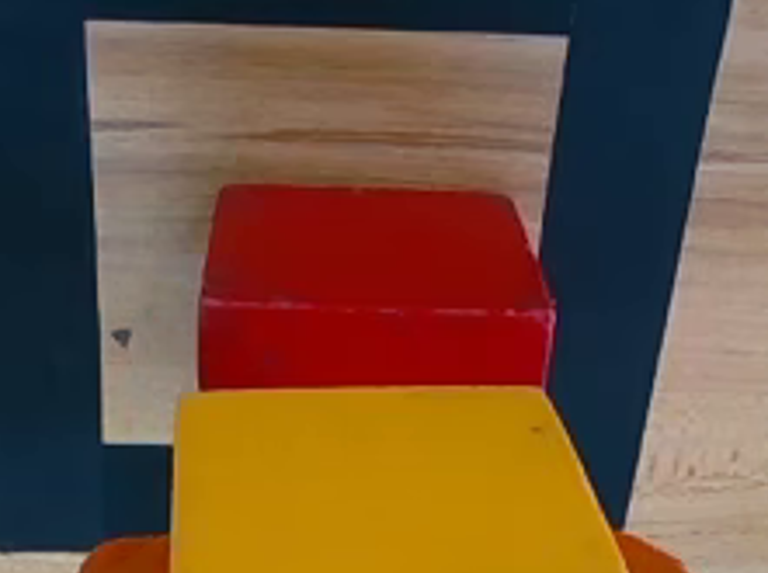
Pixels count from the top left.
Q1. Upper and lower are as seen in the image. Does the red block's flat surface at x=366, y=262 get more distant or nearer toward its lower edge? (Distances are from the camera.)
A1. nearer

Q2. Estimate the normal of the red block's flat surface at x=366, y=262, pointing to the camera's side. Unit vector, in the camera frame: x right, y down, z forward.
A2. (0.06, -0.92, -0.39)

